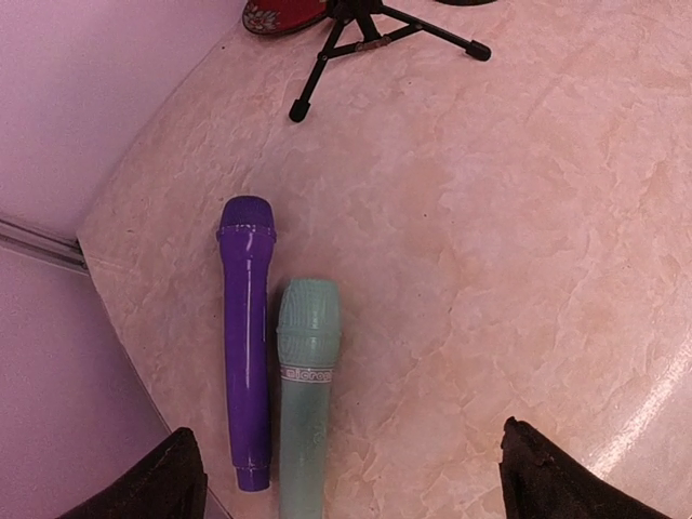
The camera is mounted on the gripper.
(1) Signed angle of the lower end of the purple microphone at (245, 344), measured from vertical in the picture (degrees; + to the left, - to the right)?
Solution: -2
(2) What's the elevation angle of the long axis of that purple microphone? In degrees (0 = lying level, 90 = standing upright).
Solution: 5°
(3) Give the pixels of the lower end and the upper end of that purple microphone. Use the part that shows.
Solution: (255, 491) and (245, 196)
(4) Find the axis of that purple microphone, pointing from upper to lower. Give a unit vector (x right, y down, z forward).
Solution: x=0.05, y=0.98, z=-0.19
